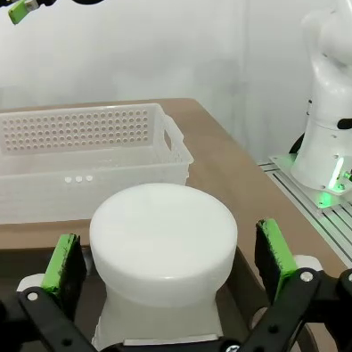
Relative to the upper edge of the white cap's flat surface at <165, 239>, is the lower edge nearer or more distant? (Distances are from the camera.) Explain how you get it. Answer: Normal (right, down, forward): x=-0.05, y=-0.84, z=-0.55
Result: Nearer
